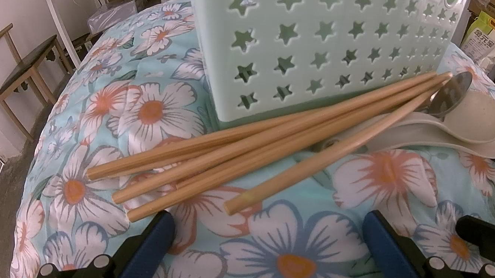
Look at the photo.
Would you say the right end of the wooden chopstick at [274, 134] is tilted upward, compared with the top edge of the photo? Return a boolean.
True
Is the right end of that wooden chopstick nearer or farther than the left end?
Farther.
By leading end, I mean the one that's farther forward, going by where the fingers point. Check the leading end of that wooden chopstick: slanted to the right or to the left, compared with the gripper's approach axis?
To the right.
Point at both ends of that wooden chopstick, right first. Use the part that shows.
[435, 74] and [113, 200]
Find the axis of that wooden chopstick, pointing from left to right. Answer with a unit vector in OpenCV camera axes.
x=0.92, y=-0.36, z=0.13
